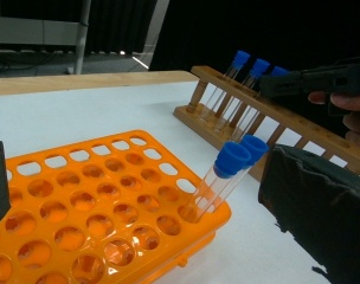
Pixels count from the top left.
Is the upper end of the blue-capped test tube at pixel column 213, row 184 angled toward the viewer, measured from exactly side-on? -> Yep.
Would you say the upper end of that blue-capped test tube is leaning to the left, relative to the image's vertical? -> Nope.
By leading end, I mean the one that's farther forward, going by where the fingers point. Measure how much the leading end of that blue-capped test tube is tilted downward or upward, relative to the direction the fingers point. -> Down by 63°.
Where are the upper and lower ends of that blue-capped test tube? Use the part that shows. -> column 242, row 147 and column 185, row 220
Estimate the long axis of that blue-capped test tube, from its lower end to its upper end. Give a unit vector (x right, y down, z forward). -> [0.36, -0.71, -0.61]
